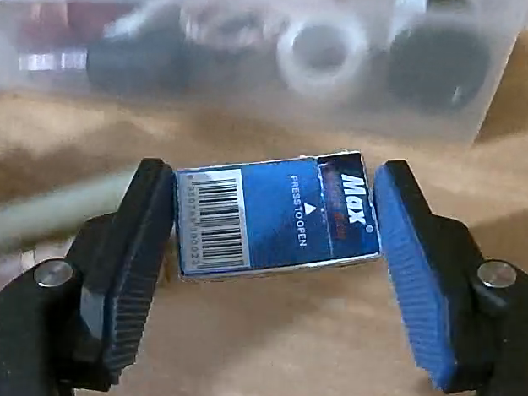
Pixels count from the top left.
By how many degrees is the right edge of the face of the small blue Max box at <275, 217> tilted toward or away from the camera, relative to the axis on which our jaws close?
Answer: Away from the camera by 1°.
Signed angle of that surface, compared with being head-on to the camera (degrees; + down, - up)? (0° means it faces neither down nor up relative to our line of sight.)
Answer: -18
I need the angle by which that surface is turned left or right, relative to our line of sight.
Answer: Right by 2°.
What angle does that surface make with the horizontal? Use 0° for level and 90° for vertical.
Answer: 12°.
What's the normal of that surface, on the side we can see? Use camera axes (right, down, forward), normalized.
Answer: x=0.02, y=-0.34, z=-0.94
